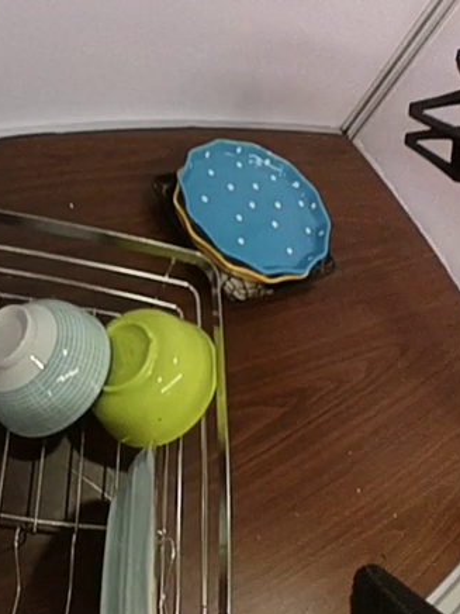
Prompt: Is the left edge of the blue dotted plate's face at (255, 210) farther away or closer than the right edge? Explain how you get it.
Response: Normal (right, down, forward): x=0.41, y=-0.43, z=-0.80
Result: Closer.

